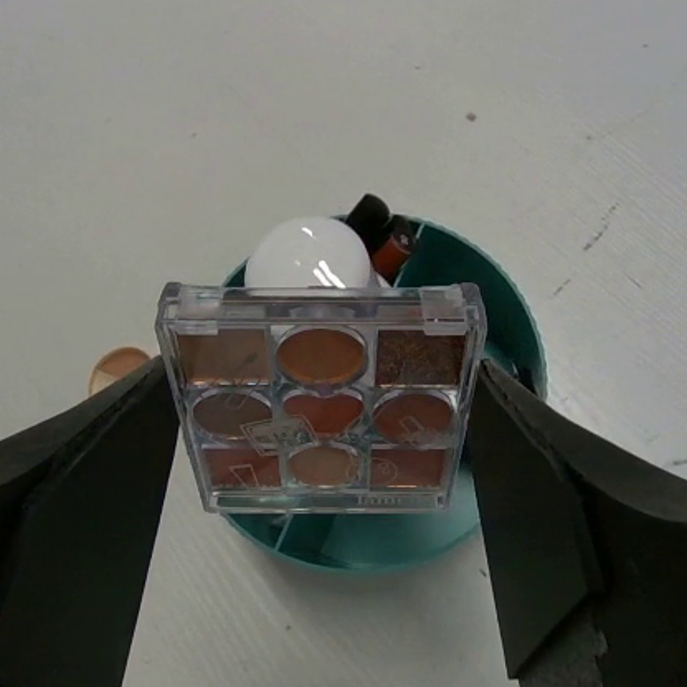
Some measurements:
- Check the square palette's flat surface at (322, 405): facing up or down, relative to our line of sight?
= down
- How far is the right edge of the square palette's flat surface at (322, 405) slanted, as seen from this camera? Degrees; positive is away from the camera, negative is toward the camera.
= -3
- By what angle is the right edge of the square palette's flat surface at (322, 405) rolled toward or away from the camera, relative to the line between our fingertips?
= 0°
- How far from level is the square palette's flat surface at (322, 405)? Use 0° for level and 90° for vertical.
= 61°
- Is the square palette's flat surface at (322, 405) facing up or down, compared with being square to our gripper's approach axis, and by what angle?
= 13° up
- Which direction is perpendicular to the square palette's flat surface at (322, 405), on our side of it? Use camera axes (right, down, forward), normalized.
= [-0.01, 0.66, -0.75]
